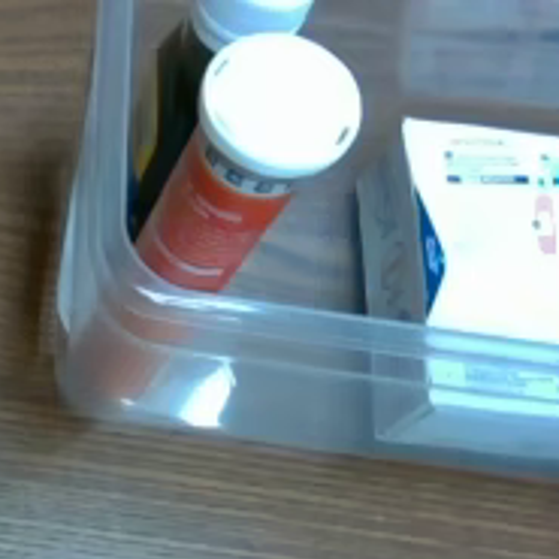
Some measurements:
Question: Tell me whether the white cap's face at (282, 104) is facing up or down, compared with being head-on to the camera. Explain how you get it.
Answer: Normal (right, down, forward): [0.36, -0.46, -0.81]
Result: Up.

